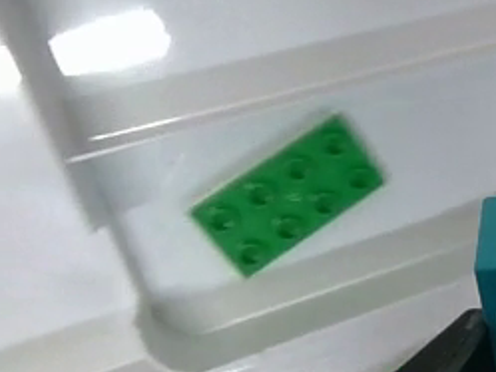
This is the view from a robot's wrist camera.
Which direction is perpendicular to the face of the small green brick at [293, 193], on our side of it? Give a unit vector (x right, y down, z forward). (0.04, 0.11, -0.99)
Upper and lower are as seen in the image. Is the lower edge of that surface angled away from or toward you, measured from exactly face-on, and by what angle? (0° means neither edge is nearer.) 7° away
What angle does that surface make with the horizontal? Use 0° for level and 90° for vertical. 5°
